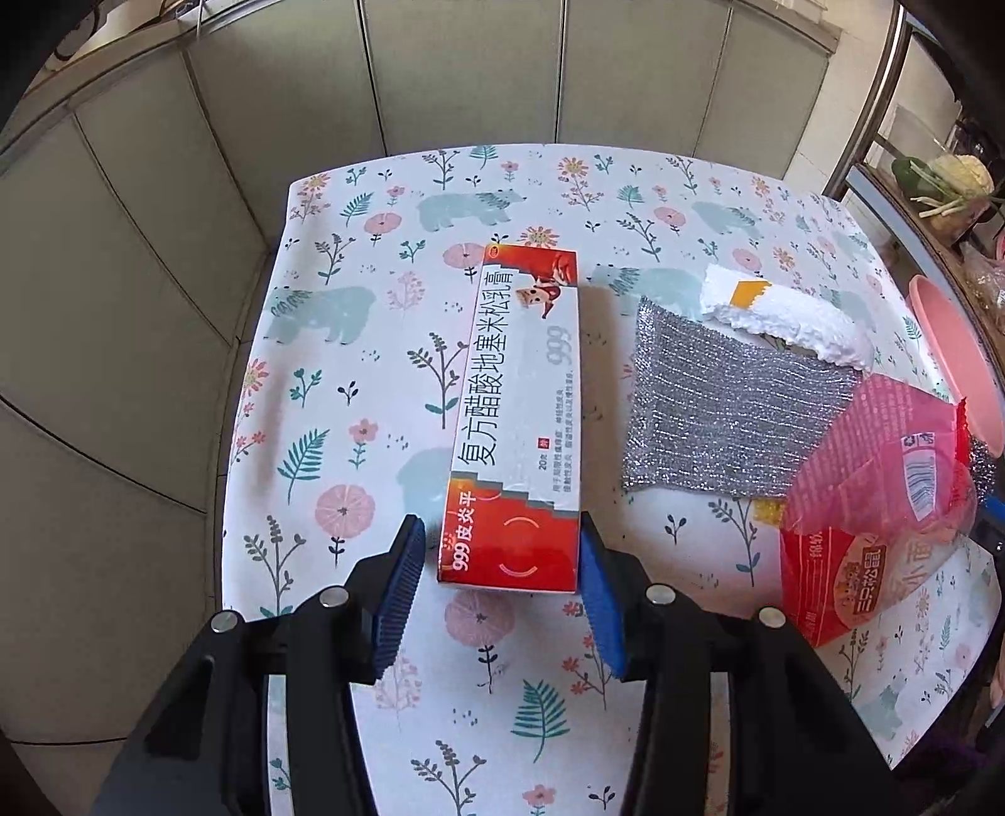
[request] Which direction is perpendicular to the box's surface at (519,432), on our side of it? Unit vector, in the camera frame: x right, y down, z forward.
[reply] x=0.01, y=-0.43, z=-0.90
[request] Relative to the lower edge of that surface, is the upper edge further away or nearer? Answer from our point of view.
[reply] Further away.
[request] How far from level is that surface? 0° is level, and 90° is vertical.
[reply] 2°.
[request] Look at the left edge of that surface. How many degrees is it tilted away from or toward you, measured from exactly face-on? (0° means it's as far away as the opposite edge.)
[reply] 3° toward me.
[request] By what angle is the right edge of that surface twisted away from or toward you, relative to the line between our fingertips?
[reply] 1° toward me.
